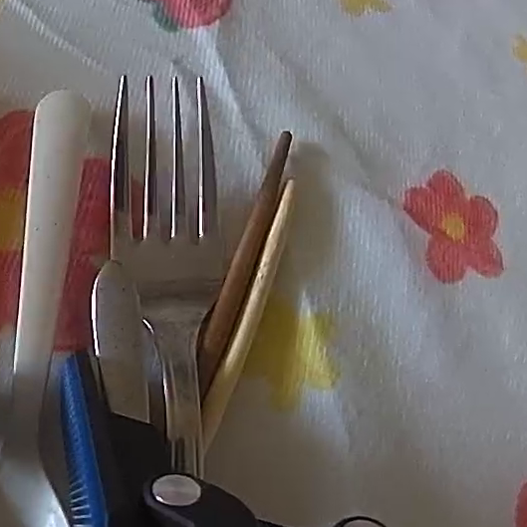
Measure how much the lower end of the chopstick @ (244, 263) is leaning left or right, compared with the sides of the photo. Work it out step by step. Ends: lower (192, 394); upper (287, 131)
Result: 20° left
